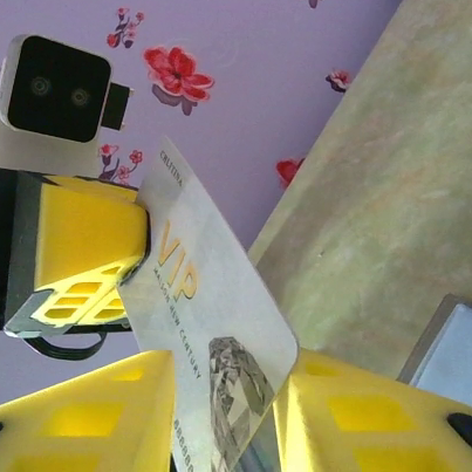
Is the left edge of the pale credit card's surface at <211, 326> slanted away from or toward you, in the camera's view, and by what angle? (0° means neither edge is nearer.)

55° away

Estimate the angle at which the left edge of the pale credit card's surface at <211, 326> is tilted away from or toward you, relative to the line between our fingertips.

53° away

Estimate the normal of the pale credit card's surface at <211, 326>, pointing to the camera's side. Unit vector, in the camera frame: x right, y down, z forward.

x=-0.79, y=-0.11, z=-0.61

